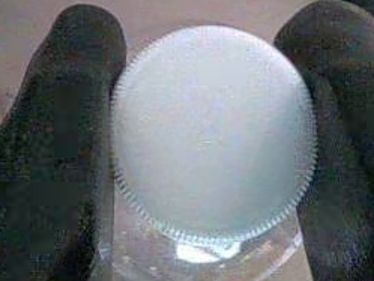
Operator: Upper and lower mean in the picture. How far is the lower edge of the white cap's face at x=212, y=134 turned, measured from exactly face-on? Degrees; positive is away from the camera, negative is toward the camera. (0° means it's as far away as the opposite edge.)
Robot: -2
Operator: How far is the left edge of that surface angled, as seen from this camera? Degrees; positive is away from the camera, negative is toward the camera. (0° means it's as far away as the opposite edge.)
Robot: -2
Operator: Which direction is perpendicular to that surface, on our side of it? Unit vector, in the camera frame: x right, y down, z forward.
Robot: [0.00, -0.03, -1.00]
